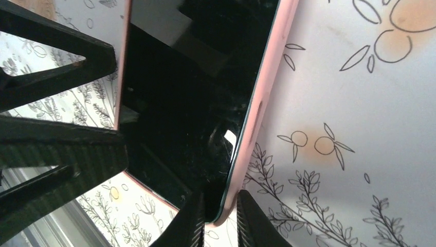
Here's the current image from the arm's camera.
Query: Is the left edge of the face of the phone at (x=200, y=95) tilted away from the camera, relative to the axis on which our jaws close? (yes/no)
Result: Yes.
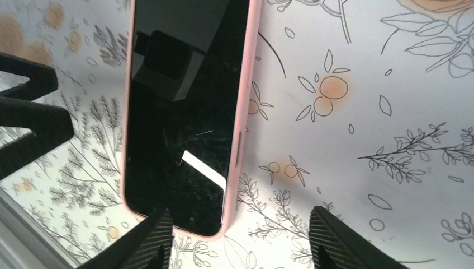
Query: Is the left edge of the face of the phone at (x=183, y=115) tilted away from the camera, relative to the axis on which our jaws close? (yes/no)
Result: Yes.
